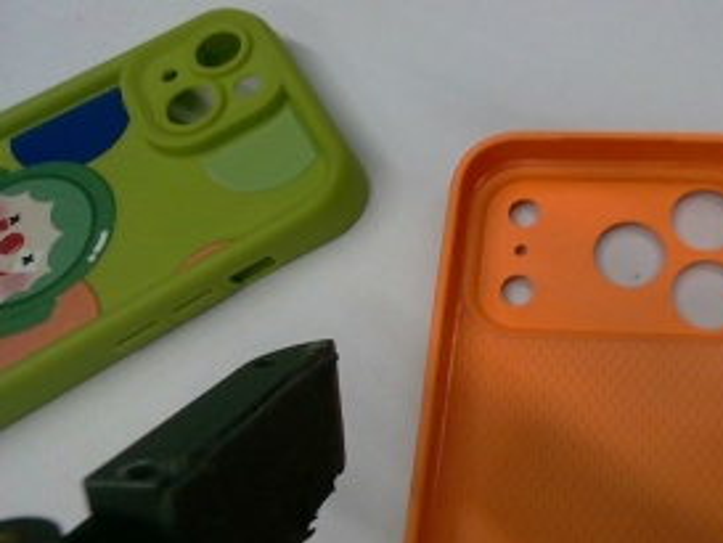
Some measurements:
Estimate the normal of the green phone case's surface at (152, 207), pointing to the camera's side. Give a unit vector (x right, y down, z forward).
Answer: (-0.36, -0.40, -0.85)
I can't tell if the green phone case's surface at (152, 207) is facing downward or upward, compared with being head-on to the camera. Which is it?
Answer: up
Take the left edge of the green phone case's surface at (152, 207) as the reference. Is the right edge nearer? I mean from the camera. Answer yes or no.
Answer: yes
